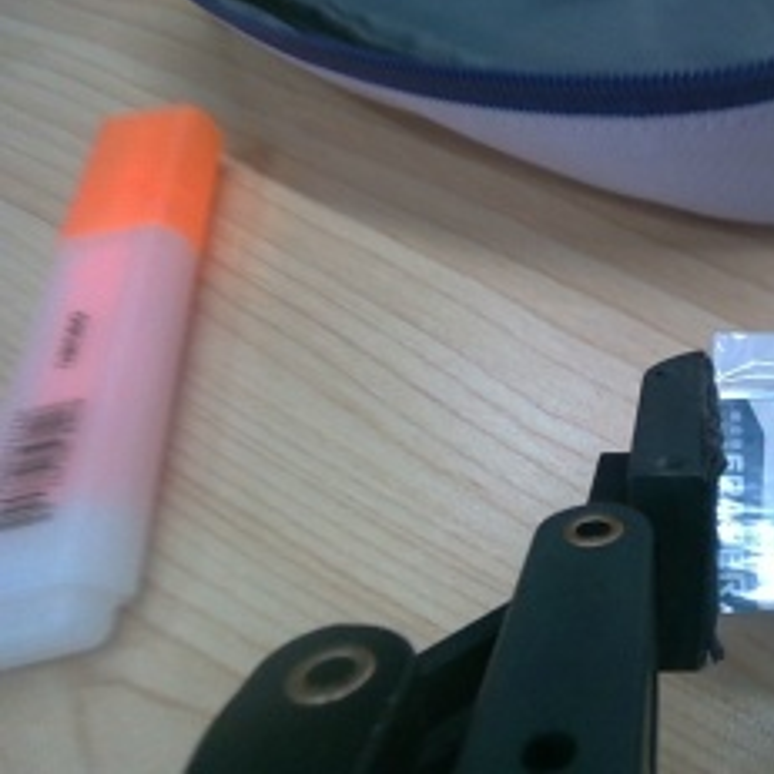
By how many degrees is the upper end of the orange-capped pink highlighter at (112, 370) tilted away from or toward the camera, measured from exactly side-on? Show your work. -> Ends: upper (169, 100); lower (48, 664)
Axis, lower to upper (right, down, forward): (-0.03, -0.82, 0.57)
Result: 39° away
